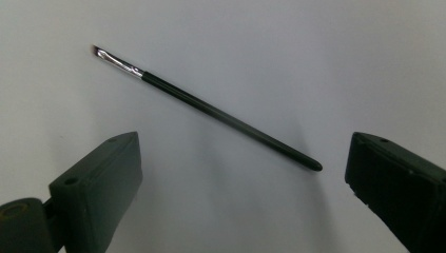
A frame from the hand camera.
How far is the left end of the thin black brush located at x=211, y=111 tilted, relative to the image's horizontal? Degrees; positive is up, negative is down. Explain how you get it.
Ends: left x=92, y=48; right x=322, y=169
Result: 28
